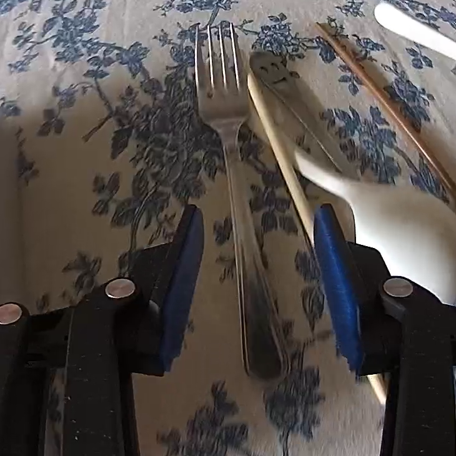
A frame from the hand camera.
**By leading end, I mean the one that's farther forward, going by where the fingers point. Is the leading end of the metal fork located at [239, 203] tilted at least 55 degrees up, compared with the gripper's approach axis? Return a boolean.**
false

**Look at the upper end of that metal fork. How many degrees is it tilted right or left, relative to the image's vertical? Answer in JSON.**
{"direction": "left", "degrees": 9}

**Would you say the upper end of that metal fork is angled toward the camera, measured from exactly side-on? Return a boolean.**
false

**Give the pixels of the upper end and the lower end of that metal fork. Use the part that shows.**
[212, 23] and [271, 380]

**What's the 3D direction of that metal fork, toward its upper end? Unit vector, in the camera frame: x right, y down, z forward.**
[-0.14, -0.94, 0.31]

